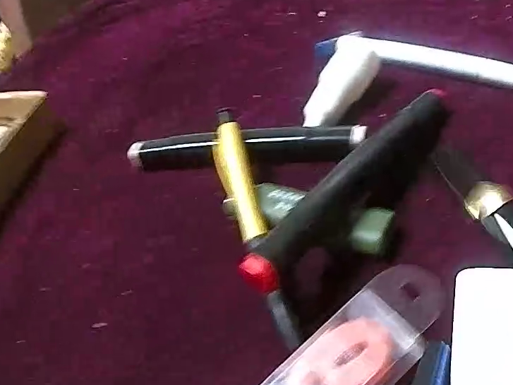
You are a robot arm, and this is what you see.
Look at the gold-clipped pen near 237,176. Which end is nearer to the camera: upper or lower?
lower
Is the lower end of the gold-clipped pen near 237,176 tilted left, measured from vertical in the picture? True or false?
false
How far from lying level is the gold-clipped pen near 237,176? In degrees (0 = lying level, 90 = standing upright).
11°
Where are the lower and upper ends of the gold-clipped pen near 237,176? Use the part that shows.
257,239 and 220,112
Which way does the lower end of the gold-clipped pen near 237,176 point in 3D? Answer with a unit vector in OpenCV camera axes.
[0.27, 0.76, -0.60]
